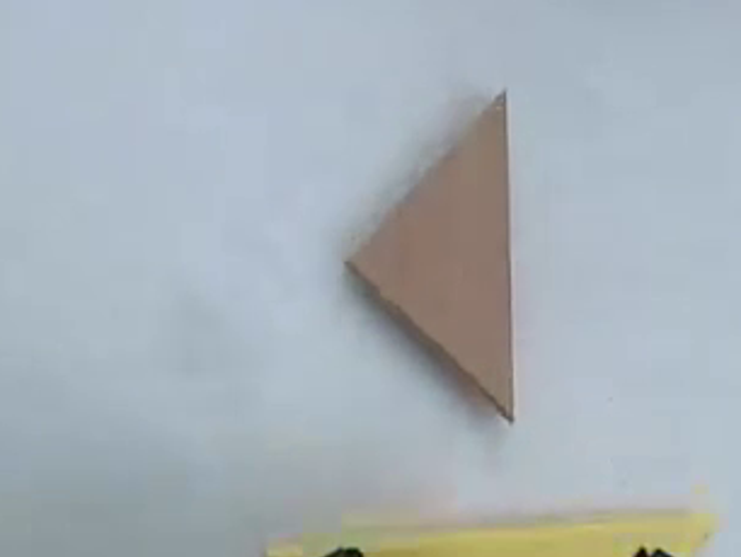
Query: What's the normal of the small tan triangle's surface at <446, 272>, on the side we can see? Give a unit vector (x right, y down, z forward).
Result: x=-0.01, y=-0.13, z=-0.99
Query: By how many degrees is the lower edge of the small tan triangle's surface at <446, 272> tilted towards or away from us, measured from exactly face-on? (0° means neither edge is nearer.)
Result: 8 degrees towards us
